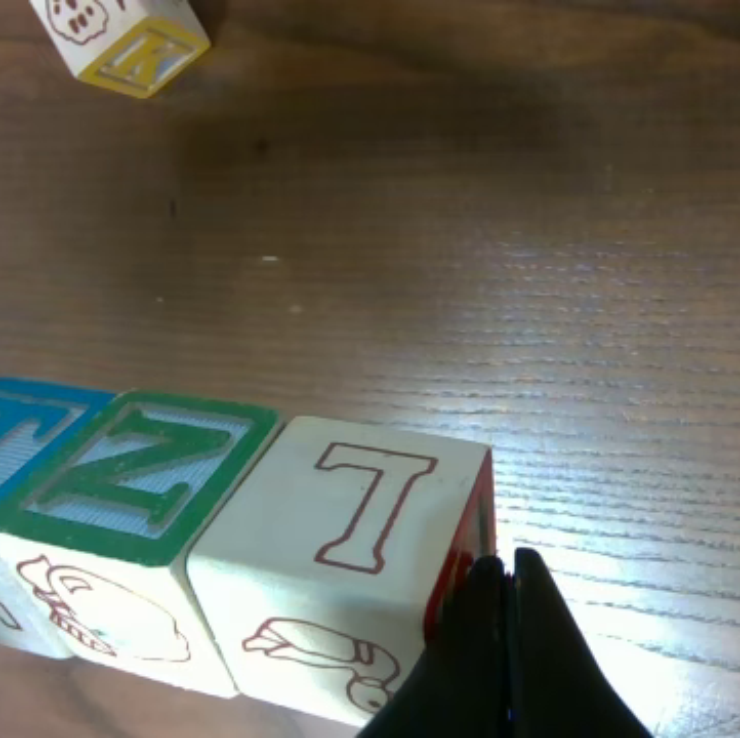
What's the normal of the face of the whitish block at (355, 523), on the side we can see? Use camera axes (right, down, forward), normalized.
[-0.11, -0.78, -0.62]
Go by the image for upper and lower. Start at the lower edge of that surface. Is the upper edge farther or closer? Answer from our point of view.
farther
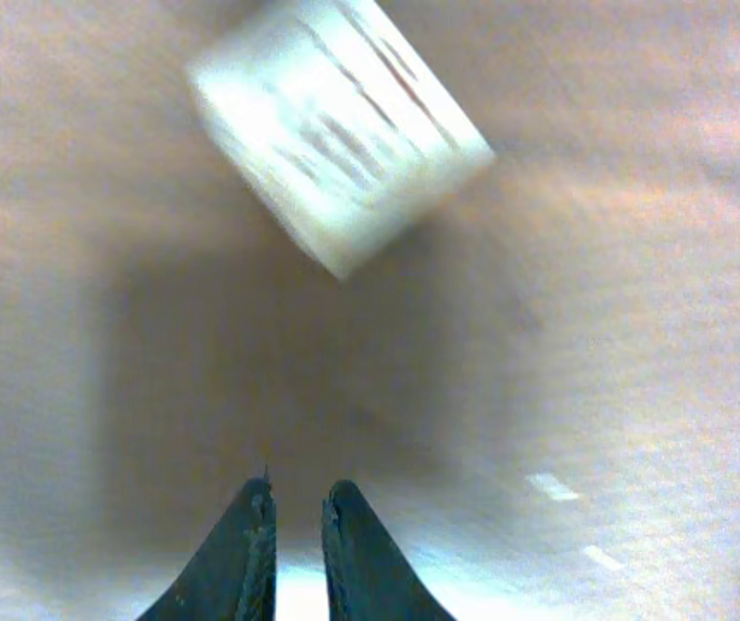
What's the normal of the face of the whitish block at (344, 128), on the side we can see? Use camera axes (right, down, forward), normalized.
[0.15, -0.02, -0.99]
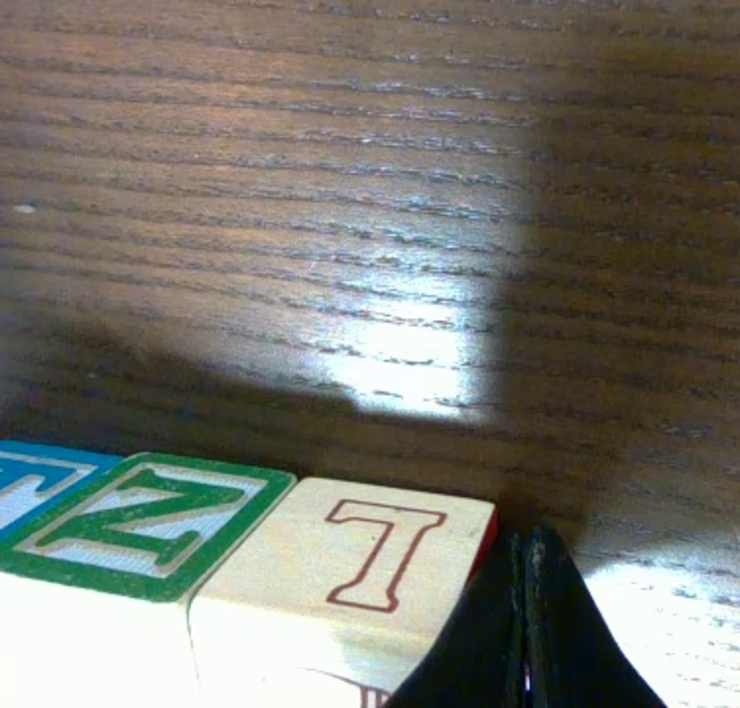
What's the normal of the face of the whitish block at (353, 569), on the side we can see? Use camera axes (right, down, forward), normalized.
[-0.04, -0.91, -0.41]
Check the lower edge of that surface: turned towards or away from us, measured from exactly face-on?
towards us
